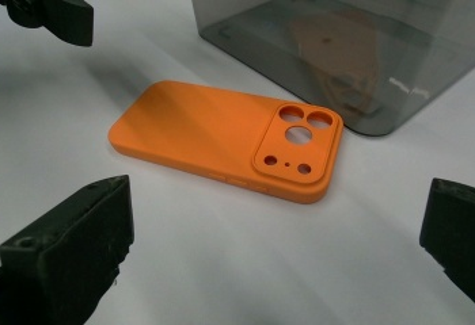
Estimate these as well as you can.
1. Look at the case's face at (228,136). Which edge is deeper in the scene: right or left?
the left edge
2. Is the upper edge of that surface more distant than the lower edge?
yes
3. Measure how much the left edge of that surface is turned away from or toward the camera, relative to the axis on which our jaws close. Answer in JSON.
{"direction": "away", "degrees": 5}
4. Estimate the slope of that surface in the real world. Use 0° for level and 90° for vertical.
1°
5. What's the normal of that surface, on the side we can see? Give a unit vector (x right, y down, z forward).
(-0.11, -0.64, -0.76)
